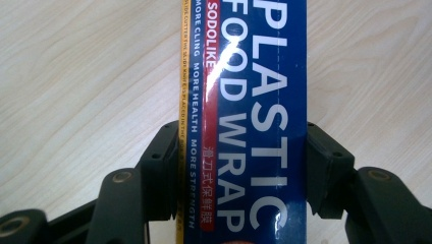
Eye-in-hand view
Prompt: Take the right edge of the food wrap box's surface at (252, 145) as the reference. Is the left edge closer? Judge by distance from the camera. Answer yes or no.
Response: yes

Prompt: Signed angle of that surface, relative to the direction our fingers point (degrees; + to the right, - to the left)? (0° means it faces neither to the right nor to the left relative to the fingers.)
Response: 6

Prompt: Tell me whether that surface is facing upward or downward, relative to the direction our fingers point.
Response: up

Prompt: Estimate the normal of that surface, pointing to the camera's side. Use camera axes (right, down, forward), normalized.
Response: x=0.10, y=-0.09, z=-0.99

